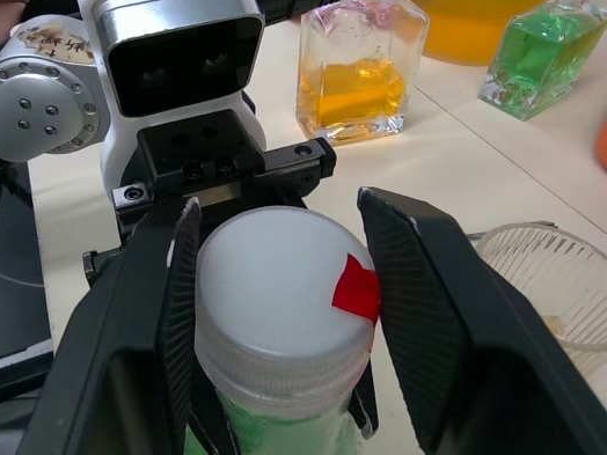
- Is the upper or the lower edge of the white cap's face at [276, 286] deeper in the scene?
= the upper edge
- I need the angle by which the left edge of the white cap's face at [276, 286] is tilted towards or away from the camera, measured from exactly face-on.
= 1 degree towards the camera
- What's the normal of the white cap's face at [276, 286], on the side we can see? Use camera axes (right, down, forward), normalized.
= [0.06, -0.63, -0.78]
